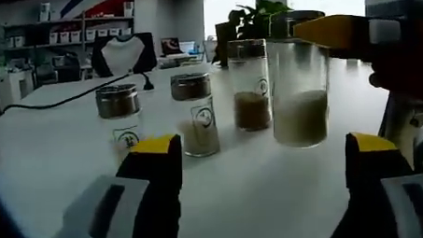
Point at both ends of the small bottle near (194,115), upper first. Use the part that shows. (187,73) and (204,156)
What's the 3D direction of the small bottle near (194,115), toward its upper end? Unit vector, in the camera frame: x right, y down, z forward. [-0.16, -0.94, -0.30]
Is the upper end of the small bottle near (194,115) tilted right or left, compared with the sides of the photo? left
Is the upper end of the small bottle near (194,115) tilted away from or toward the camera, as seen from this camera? toward
